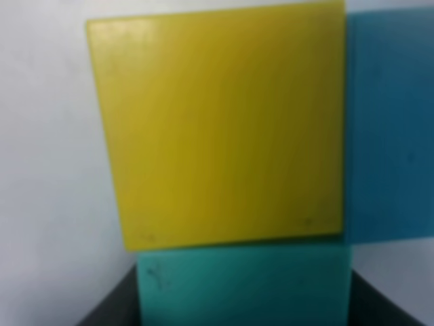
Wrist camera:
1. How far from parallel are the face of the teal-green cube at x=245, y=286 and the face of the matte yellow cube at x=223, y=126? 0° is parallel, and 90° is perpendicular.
2°
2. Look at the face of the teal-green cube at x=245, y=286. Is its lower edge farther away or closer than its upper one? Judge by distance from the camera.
farther away
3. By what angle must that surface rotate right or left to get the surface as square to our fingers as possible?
turn it right by 1°
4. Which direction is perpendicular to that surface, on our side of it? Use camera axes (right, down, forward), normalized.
[0.00, 0.28, -0.96]
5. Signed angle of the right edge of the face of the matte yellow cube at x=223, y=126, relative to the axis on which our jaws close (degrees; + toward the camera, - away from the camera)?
0
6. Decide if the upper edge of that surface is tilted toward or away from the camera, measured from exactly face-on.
toward the camera
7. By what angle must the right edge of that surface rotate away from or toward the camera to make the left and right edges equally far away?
turn it toward the camera by 3°
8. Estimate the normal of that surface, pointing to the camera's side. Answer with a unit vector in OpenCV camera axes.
[0.03, 0.31, -0.95]
